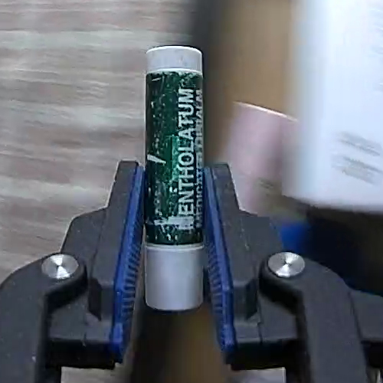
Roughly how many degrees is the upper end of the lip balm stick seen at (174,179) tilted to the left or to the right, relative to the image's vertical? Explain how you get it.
Ends: upper (175,45); lower (173,313)
Result: To the right by 1°
